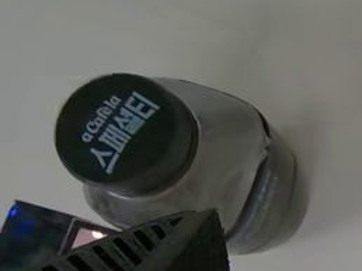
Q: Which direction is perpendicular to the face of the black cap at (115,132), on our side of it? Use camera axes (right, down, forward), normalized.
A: [-0.35, -0.24, -0.91]
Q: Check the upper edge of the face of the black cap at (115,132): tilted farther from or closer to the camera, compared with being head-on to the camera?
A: Farther from the camera
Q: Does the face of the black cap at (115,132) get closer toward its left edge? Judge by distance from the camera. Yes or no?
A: No
